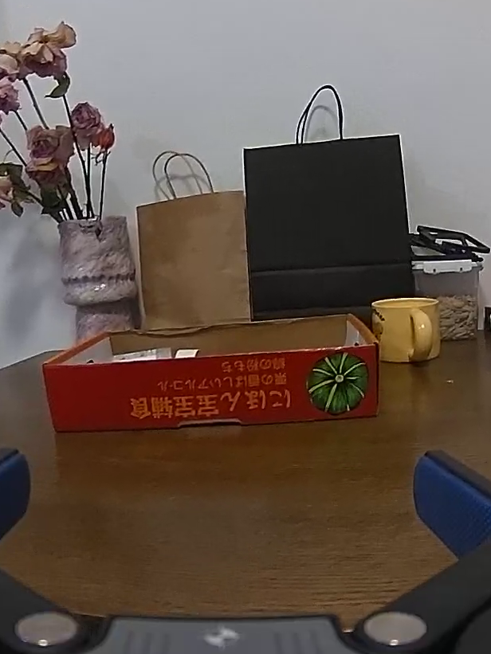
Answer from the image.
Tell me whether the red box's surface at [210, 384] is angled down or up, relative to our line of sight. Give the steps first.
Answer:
Normal (right, down, forward): [-0.08, 0.20, -0.98]
Result: down
